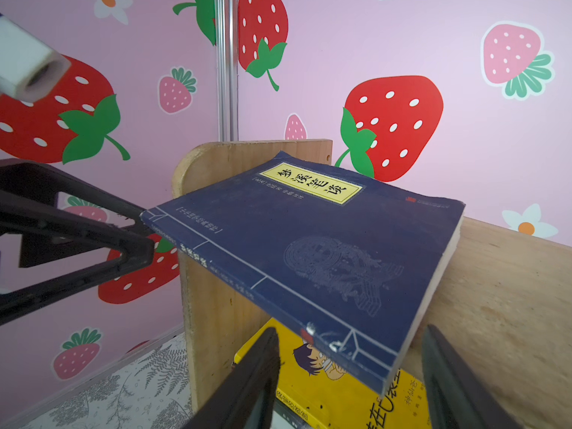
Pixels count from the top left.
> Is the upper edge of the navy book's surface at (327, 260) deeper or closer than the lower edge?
Deeper
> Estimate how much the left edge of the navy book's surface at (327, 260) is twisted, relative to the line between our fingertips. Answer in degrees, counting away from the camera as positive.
1
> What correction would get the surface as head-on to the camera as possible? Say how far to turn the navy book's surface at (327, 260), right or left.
Turn it 6° right
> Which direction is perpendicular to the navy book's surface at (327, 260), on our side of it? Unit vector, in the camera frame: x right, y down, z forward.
x=-0.13, y=-0.86, z=-0.49
